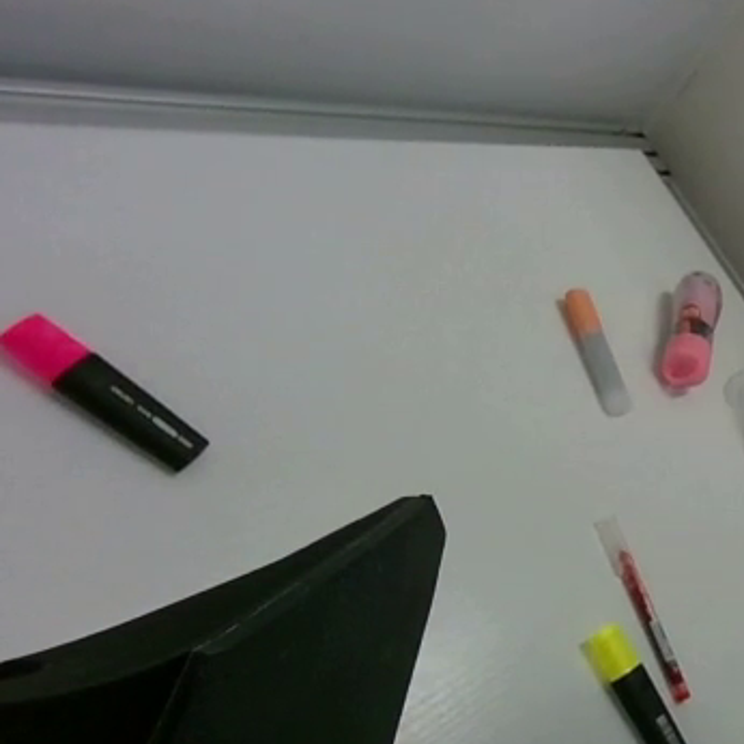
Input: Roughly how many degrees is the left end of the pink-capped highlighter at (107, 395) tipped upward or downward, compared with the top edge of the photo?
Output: 35° up
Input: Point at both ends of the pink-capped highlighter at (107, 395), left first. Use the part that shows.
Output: (7, 326) and (196, 457)
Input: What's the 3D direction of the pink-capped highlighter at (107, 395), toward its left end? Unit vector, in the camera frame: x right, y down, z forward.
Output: x=-0.77, y=-0.63, z=0.06
